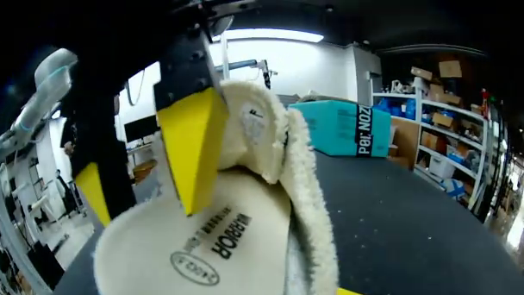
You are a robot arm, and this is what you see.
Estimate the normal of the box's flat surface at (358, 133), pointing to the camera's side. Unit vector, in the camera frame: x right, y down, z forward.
x=0.17, y=0.17, z=-0.97
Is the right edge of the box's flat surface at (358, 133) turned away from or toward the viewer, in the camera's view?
away from the viewer
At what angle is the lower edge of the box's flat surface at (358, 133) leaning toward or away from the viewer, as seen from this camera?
away from the viewer by 10 deg
